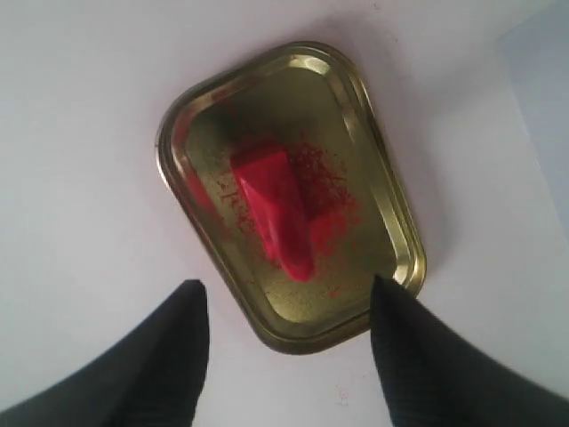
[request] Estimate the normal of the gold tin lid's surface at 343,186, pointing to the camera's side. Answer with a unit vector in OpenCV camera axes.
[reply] [0.20, 0.37, -0.91]
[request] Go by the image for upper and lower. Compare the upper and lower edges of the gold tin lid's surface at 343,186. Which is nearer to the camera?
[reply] Upper
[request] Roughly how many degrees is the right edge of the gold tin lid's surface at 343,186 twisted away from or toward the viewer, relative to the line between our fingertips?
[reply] 11° away
